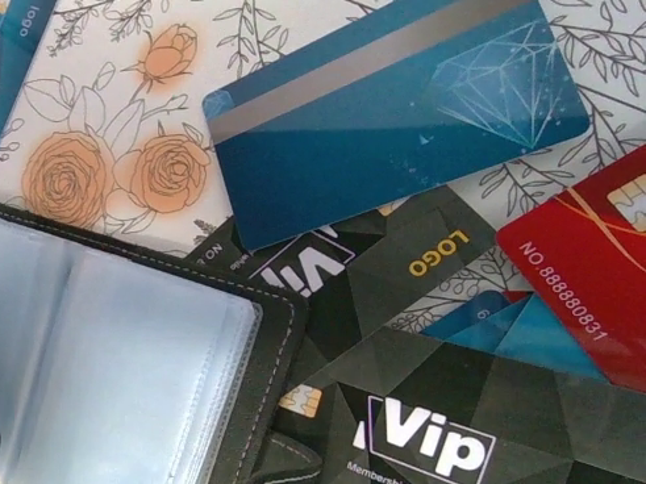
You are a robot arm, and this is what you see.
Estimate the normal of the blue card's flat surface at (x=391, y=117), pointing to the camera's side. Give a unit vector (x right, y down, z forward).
(-0.13, -0.14, -0.98)

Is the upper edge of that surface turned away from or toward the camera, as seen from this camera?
away from the camera

